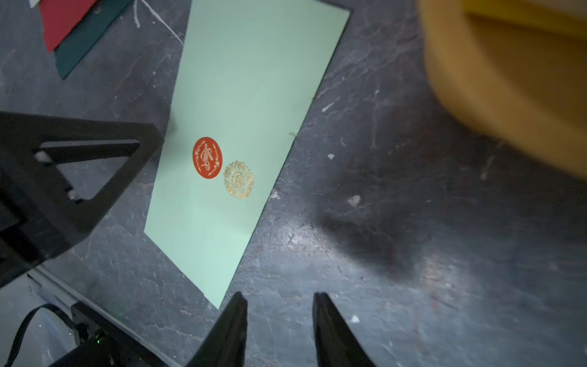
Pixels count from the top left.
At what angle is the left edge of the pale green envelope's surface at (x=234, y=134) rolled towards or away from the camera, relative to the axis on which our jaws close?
Away from the camera by 25 degrees.
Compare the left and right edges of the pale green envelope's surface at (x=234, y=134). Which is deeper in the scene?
The left edge.
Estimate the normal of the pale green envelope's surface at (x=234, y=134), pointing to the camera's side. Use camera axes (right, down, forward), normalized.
x=-0.38, y=0.16, z=-0.91
